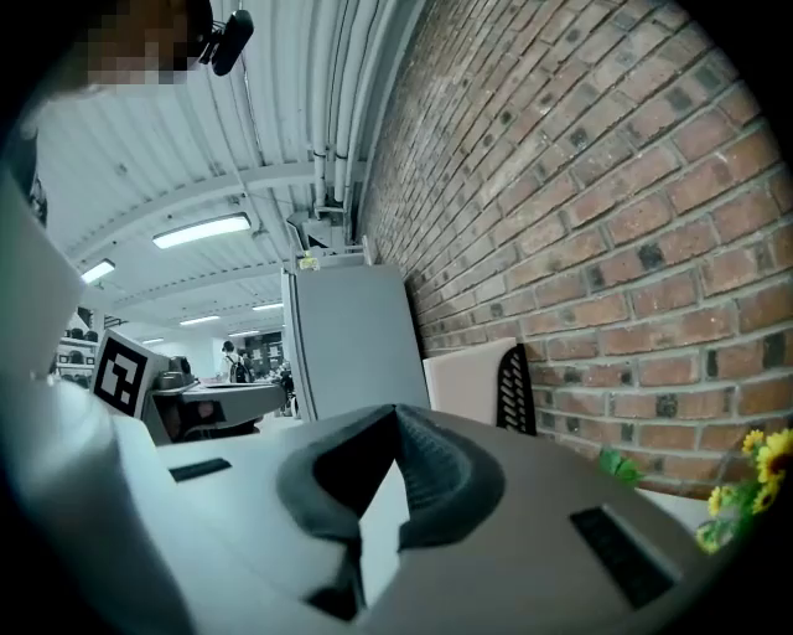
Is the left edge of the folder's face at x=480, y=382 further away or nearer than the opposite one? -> Nearer
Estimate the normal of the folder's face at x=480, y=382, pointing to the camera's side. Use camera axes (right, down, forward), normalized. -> (0.11, -0.23, -0.97)
